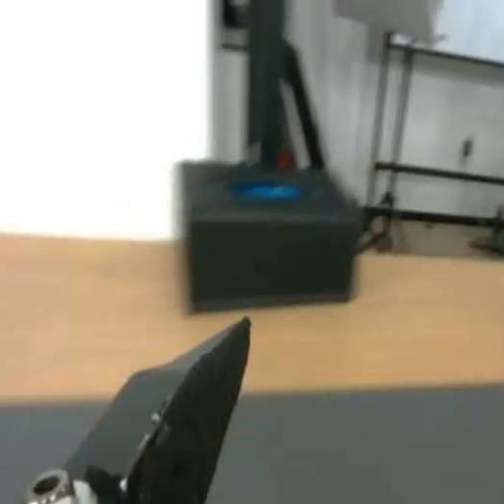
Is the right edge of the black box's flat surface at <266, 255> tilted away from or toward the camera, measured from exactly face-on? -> Away from the camera.
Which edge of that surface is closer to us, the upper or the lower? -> The upper edge.
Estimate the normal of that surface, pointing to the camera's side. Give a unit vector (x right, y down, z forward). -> x=0.18, y=0.43, z=-0.88
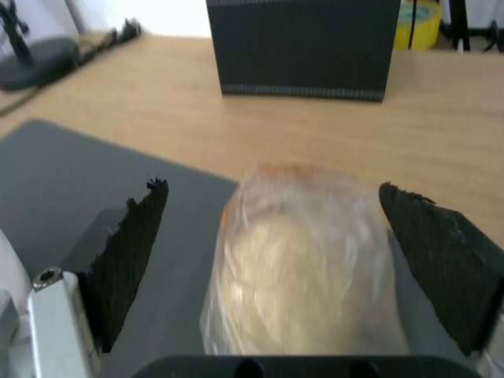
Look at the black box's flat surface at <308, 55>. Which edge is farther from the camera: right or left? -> The left edge.
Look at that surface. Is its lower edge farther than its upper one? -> Yes.
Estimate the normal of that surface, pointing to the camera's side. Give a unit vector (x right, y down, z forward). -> x=-0.30, y=0.70, z=-0.65
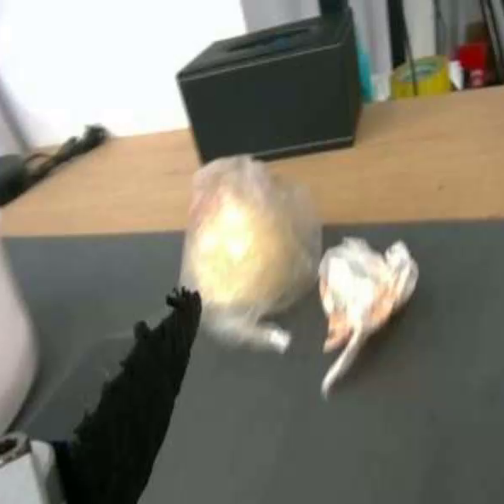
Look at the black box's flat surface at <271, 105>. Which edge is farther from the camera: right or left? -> The left edge.
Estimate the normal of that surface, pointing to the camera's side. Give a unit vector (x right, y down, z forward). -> x=-0.28, y=0.56, z=-0.78
